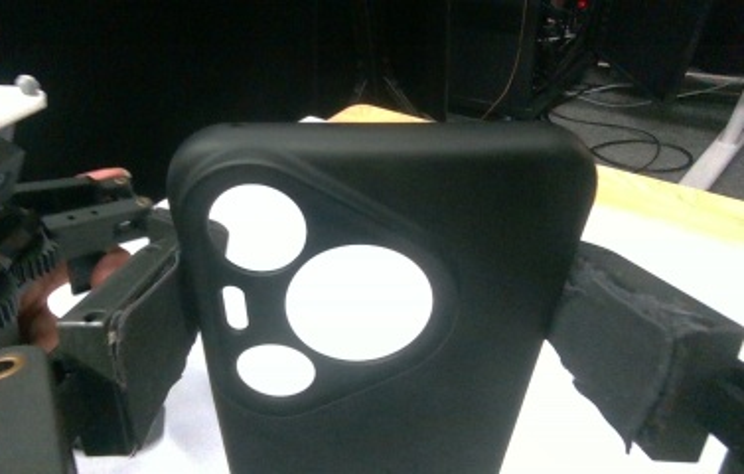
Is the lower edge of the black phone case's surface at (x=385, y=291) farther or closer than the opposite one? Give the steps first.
Normal (right, down, forward): [0.10, 0.40, -0.91]
Result: Farther.
